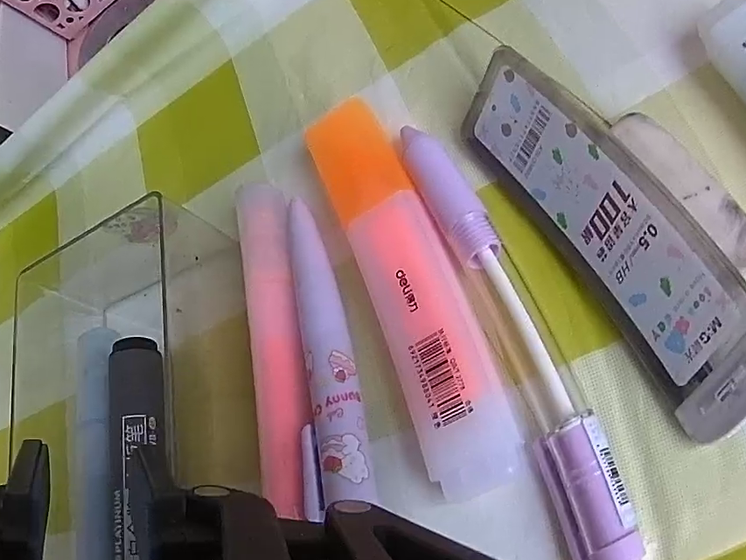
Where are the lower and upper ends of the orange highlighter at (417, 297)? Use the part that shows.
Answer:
(486, 491) and (329, 110)
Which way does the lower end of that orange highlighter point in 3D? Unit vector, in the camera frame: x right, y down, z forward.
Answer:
x=0.33, y=0.81, z=-0.48
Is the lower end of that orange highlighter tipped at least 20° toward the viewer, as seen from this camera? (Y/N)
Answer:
Y
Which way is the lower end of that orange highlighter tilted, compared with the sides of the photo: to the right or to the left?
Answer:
right
